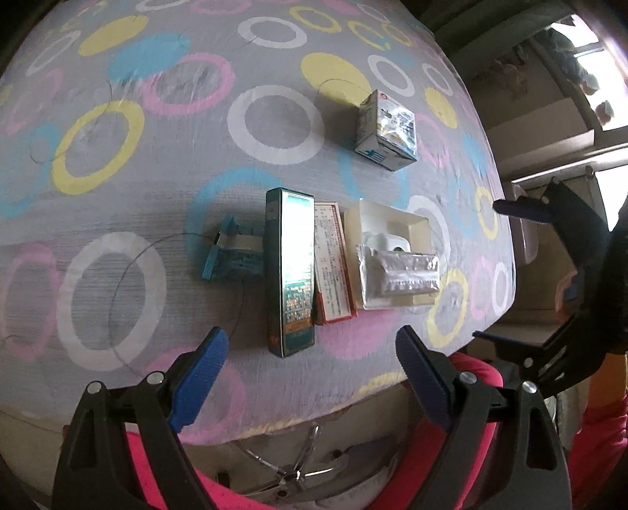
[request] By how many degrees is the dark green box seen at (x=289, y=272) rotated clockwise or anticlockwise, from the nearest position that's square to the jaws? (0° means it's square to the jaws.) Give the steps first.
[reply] Ends: upper (x=288, y=188); lower (x=291, y=357)
Axis, lower to upper (right, down, forward): x=-0.02, y=-1.00, z=0.01
Fingers: x=-0.02, y=-0.23, z=0.97
Result: anticlockwise by 1 degree
